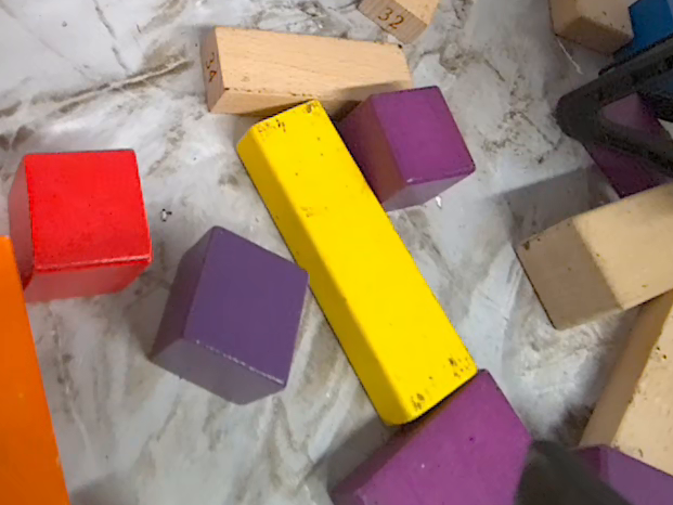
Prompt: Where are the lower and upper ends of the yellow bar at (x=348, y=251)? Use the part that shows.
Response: (x=435, y=407) and (x=272, y=114)

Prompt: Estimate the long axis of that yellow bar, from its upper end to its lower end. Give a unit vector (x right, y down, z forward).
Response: [0.50, 0.87, 0.00]

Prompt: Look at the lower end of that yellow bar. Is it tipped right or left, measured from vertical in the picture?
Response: right

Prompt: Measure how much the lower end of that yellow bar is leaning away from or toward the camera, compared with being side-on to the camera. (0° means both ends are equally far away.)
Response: 0°

